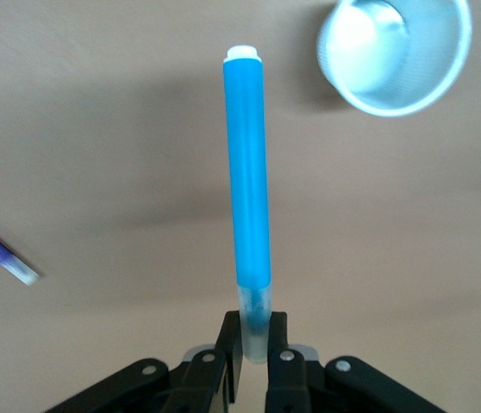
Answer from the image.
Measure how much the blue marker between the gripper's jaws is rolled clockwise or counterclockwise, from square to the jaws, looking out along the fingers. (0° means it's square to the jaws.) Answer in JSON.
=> {"direction": "none", "degrees": 0}
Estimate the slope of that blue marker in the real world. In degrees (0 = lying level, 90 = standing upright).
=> 8°
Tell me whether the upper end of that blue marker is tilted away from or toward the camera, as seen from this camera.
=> Toward
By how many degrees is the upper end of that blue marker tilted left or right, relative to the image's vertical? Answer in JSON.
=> {"direction": "left", "degrees": 3}
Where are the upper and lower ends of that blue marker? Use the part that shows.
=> (242, 45) and (257, 362)
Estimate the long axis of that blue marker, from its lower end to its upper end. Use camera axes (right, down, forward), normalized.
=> [-0.05, -0.95, -0.30]
